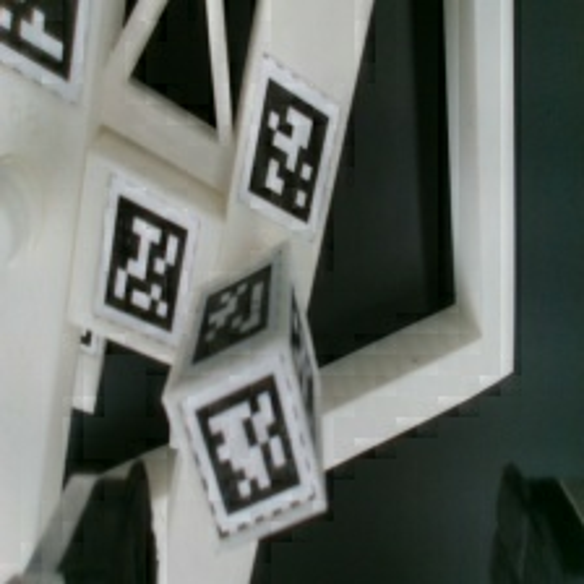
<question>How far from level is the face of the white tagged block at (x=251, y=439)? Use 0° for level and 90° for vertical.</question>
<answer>13°.</answer>
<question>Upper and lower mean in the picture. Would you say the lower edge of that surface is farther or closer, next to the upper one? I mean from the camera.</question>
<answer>Farther.</answer>
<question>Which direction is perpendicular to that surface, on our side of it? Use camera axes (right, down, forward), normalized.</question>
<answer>x=-0.02, y=0.46, z=-0.89</answer>
